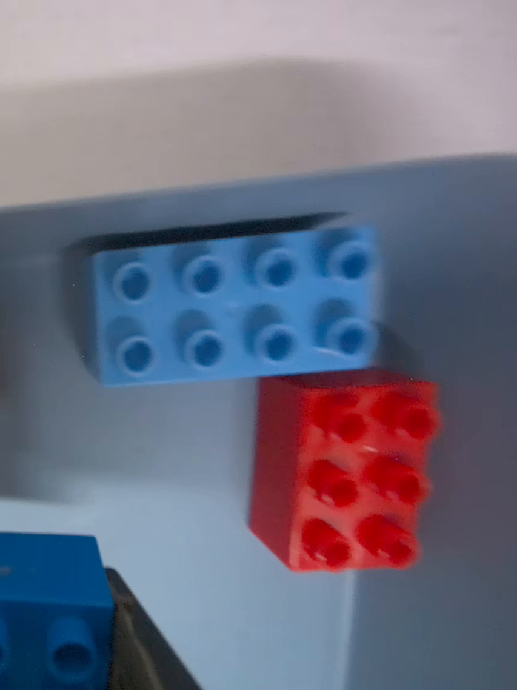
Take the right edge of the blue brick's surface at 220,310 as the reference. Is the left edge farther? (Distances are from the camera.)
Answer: no
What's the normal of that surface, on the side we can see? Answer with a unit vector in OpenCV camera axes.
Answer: x=0.48, y=0.14, z=-0.87
